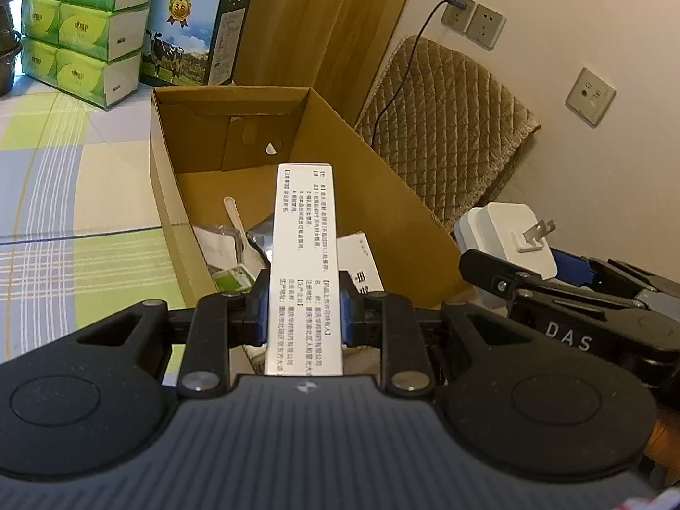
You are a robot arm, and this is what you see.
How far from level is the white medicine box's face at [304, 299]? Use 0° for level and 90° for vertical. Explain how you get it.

Normal (right, down, forward): x=0.08, y=-0.48, z=-0.87
Up: x=0.35, y=-0.62, z=-0.70
Result: 20°

